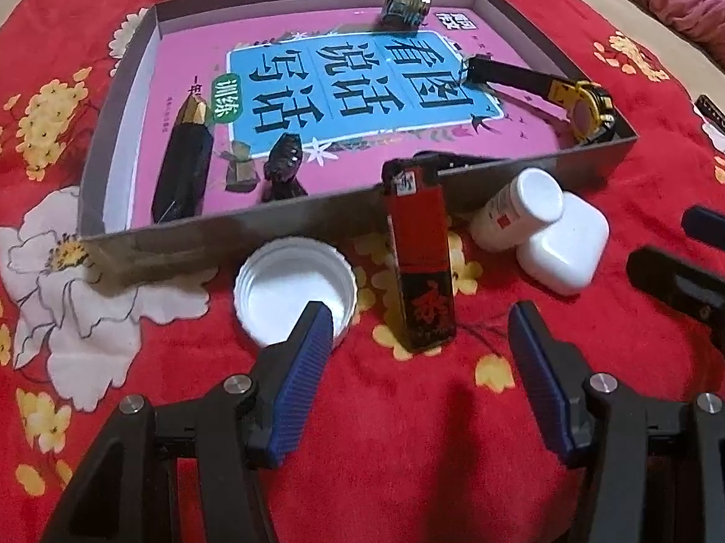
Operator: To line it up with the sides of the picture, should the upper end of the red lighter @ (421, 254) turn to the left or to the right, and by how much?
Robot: turn it 6 deg right
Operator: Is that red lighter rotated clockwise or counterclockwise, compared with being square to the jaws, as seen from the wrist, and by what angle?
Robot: 6 deg CCW
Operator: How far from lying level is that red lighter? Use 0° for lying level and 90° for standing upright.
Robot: 42 deg
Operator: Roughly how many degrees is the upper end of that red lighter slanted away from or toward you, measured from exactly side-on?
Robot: 18 deg toward
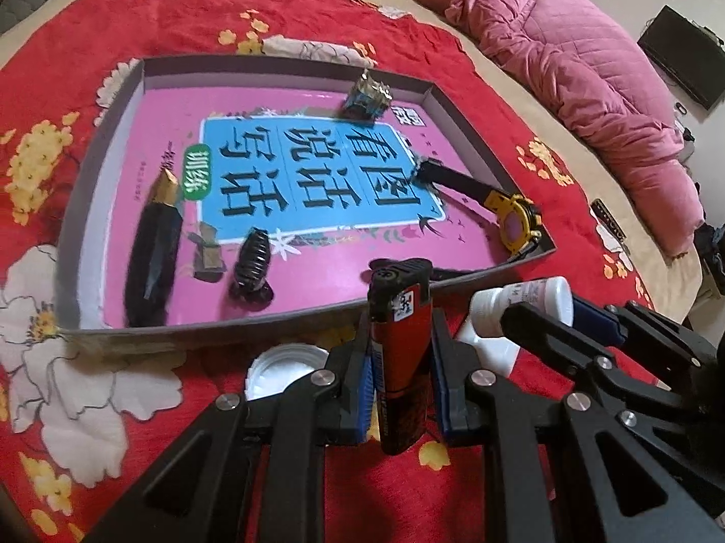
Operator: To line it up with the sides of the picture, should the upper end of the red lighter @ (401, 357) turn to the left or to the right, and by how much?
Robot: turn it 1 deg right
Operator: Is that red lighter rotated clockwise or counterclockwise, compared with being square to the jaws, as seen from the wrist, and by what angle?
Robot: 1 deg CCW
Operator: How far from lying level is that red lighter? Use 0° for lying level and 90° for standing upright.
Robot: 45 deg
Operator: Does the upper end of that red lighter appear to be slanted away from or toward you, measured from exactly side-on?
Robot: toward
